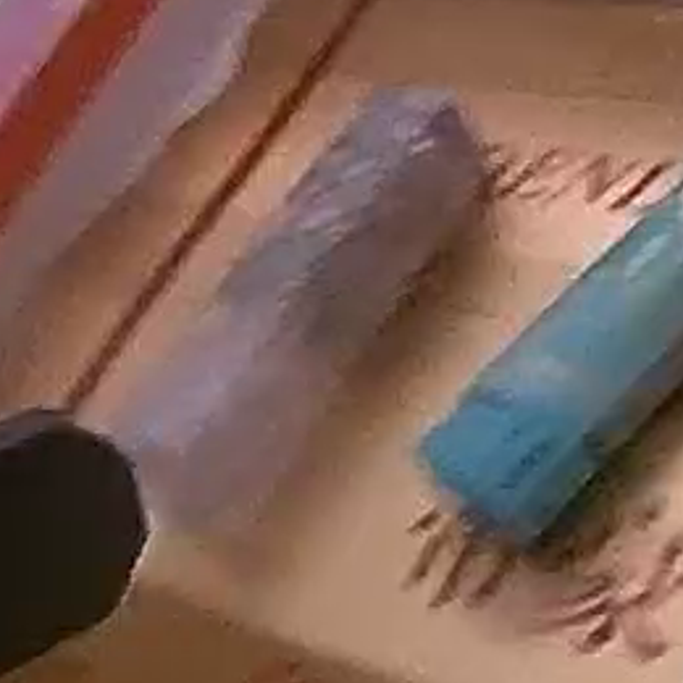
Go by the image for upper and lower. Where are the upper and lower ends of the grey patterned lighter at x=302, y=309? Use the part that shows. x=460, y=106 and x=154, y=517
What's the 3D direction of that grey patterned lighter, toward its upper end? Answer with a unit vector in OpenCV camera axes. x=0.58, y=-0.76, z=0.27
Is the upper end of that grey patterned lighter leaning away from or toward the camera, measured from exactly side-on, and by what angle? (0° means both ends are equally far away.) away from the camera by 16°
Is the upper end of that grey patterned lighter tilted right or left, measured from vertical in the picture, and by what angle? right by 37°
